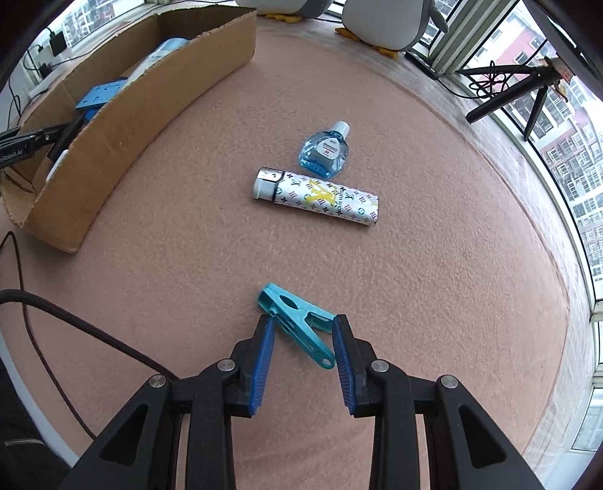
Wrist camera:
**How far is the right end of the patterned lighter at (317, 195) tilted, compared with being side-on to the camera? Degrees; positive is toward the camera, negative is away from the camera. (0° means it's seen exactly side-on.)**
-7

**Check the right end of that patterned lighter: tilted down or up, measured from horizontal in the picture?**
Down

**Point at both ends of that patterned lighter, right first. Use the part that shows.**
(379, 212) and (254, 182)

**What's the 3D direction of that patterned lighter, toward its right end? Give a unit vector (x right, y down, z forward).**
x=0.97, y=0.22, z=0.10

